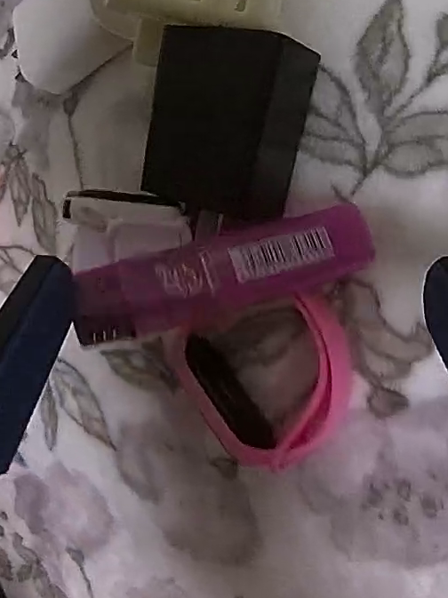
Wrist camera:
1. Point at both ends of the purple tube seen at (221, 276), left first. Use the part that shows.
(71, 315) and (369, 230)
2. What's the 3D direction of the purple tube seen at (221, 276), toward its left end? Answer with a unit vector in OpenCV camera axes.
(-0.93, 0.28, -0.24)
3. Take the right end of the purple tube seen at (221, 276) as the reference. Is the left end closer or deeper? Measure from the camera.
closer
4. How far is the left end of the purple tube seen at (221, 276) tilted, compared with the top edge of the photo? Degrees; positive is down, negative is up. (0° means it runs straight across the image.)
16
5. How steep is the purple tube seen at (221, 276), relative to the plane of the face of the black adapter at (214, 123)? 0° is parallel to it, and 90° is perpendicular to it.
49°
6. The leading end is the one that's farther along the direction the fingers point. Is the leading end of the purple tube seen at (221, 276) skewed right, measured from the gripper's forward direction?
yes
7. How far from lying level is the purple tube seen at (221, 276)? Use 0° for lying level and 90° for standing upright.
45°
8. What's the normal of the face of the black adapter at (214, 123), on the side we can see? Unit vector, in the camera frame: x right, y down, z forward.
(-0.54, 0.20, -0.82)
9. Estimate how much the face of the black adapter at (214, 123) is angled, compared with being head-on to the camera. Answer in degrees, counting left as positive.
33
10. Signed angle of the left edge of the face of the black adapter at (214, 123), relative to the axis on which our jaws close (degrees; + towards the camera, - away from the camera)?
-30
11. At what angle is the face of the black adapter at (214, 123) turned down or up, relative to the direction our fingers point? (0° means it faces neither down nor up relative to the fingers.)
20° up
